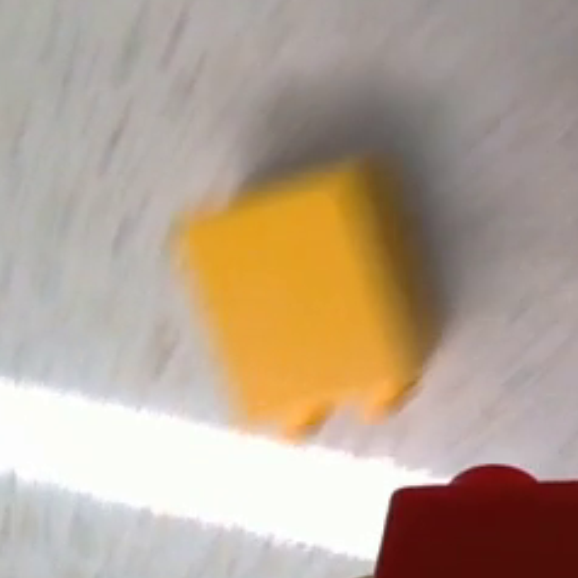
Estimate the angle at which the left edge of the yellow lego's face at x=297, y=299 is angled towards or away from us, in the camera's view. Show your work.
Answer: Normal (right, down, forward): [-0.31, 0.20, -0.93]
Result: Away by 18°.
